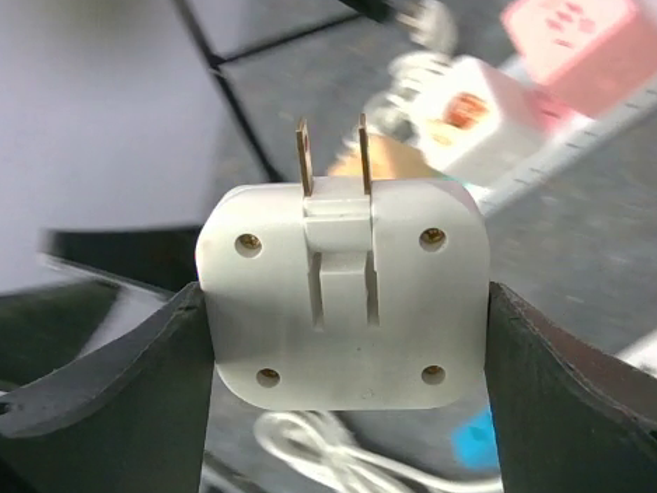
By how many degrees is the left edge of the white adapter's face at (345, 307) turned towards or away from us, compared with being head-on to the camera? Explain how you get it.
Normal (right, down, forward): [-0.07, 0.43, -0.90]
Result: Away from us by 3°.
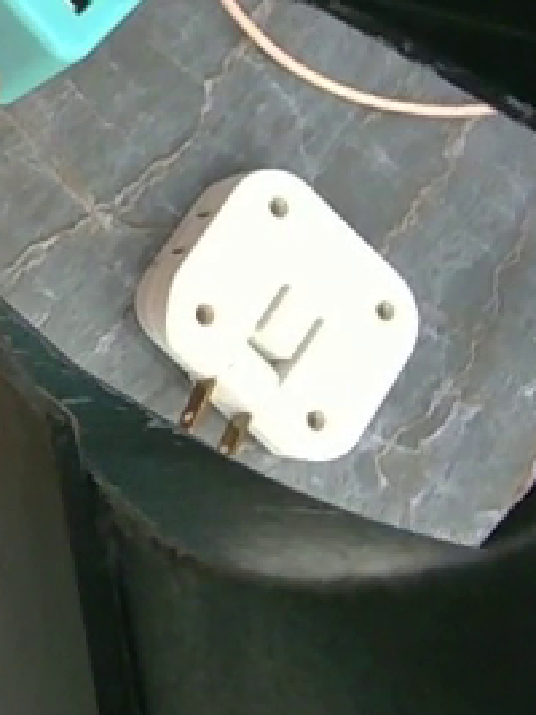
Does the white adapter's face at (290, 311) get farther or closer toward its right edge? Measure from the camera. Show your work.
Normal (right, down, forward): [0.59, 0.01, -0.81]
Result: Farther.
